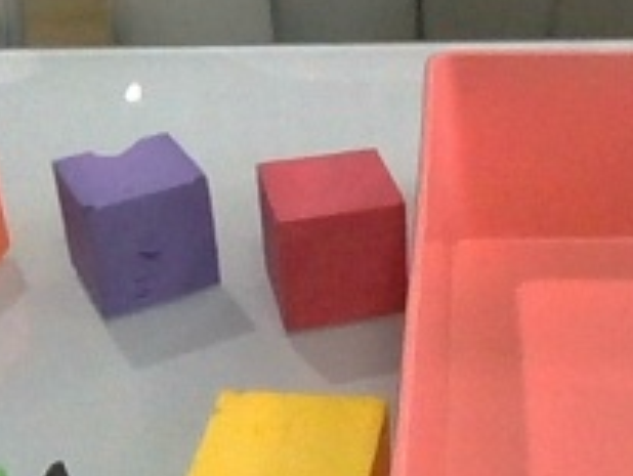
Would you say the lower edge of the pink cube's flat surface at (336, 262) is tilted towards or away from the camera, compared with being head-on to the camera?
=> away
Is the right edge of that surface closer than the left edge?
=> no
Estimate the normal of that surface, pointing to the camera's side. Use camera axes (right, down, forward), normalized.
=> [0.19, 0.51, -0.84]
